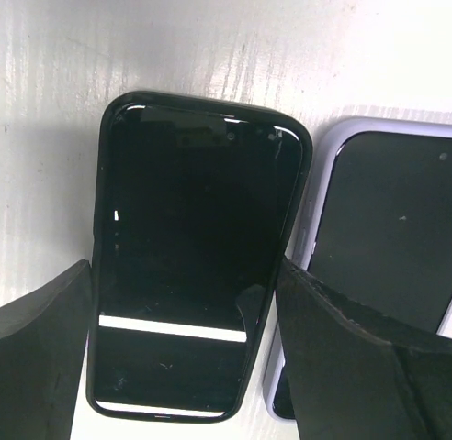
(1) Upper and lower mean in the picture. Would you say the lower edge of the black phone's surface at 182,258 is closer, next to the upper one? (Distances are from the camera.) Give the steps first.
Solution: Normal (right, down, forward): x=0.15, y=0.37, z=-0.92
Result: No.
